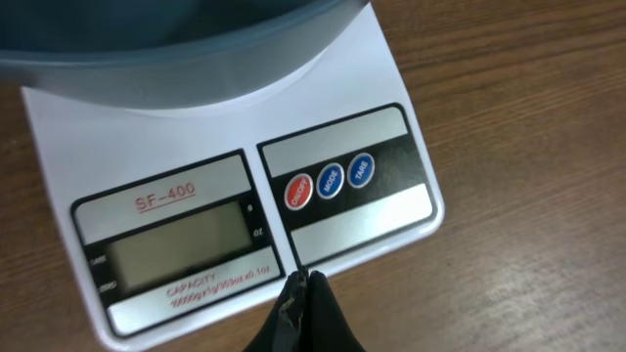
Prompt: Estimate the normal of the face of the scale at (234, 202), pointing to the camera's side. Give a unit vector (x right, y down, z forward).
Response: x=0.17, y=-0.06, z=-0.98

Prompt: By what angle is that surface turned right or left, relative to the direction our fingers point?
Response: 11° right

